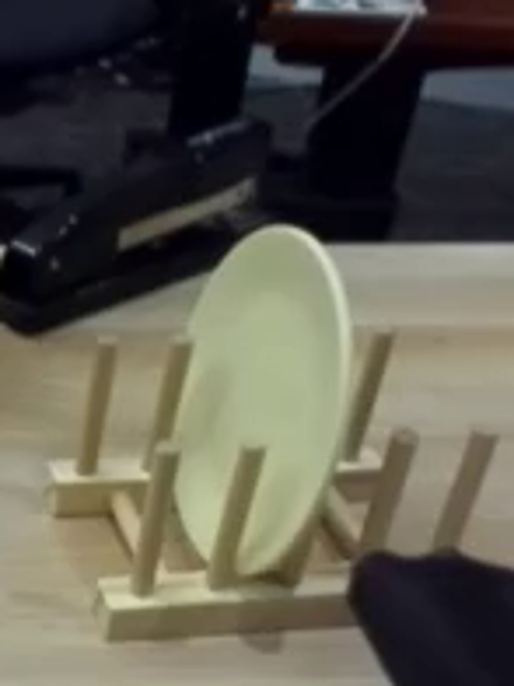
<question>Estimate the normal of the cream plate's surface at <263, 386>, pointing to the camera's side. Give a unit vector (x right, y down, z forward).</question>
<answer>(-0.89, -0.13, -0.44)</answer>
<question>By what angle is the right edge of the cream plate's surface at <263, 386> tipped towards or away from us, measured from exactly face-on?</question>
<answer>63 deg towards us</answer>
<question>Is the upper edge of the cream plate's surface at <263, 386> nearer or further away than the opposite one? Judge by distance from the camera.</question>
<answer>further away</answer>
